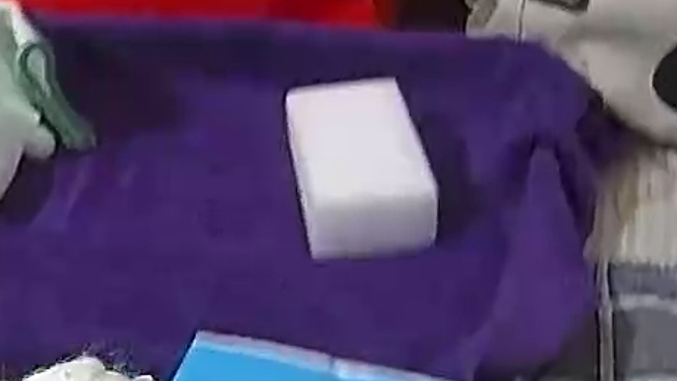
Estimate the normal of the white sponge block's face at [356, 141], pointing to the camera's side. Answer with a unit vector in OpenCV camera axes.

[-0.06, -0.75, -0.65]

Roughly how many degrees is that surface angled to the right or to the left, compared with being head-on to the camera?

left by 4 degrees

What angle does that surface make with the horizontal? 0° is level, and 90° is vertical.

1 degree

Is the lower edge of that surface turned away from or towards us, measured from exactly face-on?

towards

